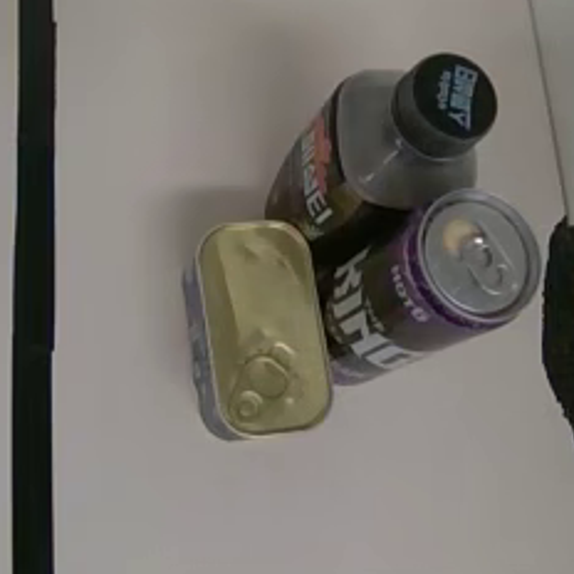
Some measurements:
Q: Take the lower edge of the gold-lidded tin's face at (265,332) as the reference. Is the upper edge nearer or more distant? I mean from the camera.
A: more distant
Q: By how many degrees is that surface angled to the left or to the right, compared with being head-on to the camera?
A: 13° right
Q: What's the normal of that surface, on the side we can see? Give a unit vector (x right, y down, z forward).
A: (0.24, -0.21, -0.95)
